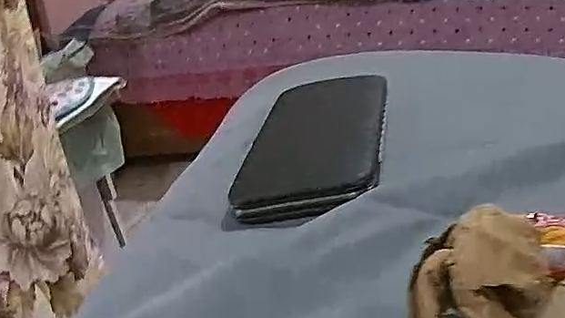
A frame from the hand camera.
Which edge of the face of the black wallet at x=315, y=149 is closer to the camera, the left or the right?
Right
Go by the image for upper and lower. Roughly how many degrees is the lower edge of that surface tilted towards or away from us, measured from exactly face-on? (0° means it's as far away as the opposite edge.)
63 degrees towards
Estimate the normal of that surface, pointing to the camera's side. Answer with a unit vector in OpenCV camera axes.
[-0.24, -0.86, -0.44]
